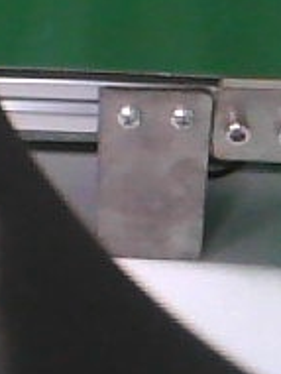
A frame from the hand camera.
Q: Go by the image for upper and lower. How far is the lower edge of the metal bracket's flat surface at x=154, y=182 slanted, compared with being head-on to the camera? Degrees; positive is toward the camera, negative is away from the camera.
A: -44
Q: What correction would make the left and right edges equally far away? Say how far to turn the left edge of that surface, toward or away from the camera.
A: turn it 5 degrees away from the camera
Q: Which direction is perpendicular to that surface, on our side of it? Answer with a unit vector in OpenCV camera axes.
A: [0.05, 0.70, -0.71]
